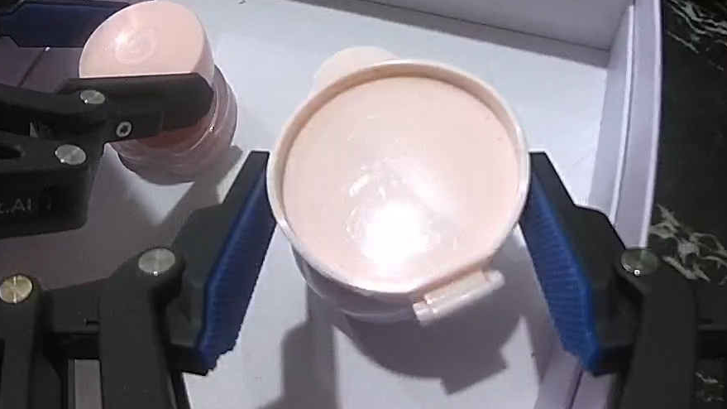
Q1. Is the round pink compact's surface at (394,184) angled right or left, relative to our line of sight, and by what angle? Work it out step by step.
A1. Normal (right, down, forward): x=-0.14, y=-0.42, z=-0.90
Result: 6° left

